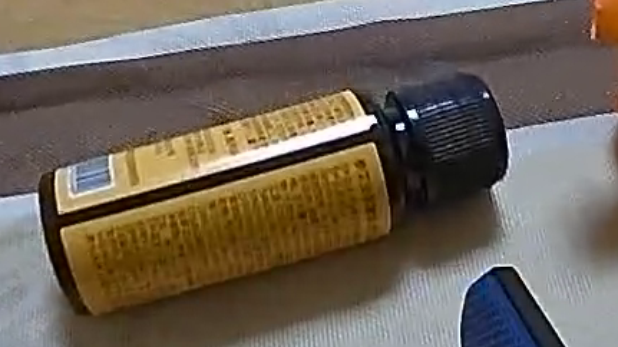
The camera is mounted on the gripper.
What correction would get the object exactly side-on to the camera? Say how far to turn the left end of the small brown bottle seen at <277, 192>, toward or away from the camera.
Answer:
Turn it 6° away from the camera
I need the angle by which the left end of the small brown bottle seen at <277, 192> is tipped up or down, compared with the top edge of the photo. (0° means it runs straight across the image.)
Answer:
17° down
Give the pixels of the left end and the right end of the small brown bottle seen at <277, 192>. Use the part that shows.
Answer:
<50, 258> and <503, 119>
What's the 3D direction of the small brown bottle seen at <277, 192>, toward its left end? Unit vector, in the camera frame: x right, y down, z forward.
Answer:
(-0.95, 0.29, -0.14)
